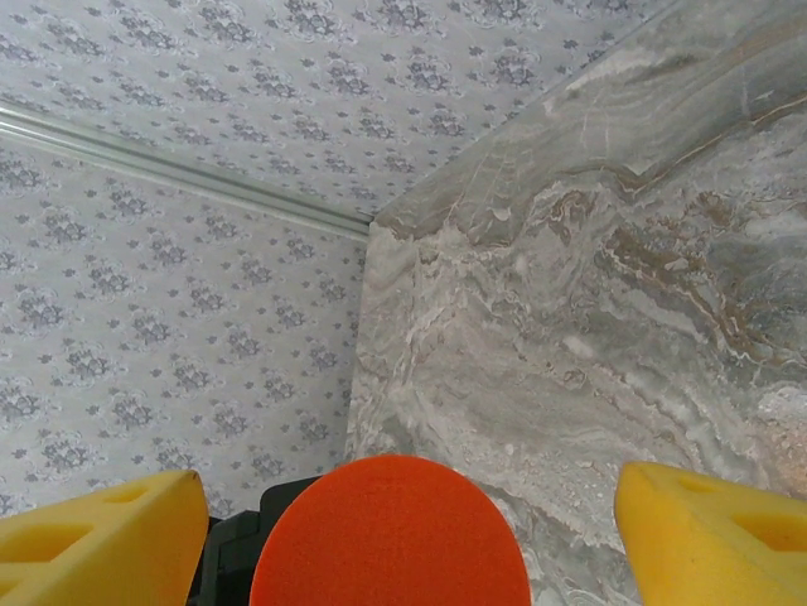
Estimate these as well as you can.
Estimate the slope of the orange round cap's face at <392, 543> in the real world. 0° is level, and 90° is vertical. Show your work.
Normal (right, down, forward): [0.04, -0.57, -0.82]
Up: [-0.86, -0.20, -0.47]
Result: 62 deg
